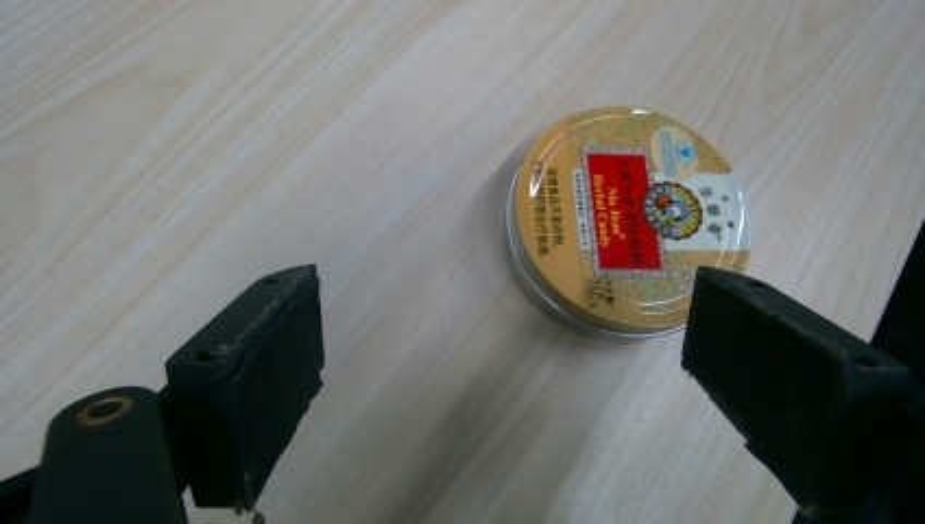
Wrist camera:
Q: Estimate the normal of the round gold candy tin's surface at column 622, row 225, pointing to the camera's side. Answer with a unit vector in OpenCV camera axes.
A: [0.07, -0.32, -0.95]
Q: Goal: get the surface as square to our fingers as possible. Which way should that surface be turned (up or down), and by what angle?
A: Turn it down by 36 deg.
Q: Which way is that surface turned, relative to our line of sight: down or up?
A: Up.
